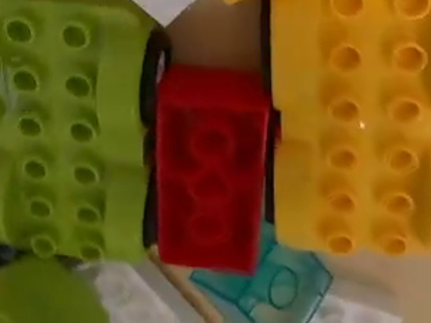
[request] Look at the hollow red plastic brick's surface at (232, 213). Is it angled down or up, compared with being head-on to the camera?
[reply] Down
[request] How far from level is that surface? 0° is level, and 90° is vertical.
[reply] 7°
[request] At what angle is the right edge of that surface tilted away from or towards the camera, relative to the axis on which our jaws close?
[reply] Towards the camera by 7°
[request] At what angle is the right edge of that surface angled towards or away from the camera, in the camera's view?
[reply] Towards the camera by 8°
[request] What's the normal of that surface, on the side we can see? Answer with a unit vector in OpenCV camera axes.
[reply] (-0.13, 0.53, -0.84)
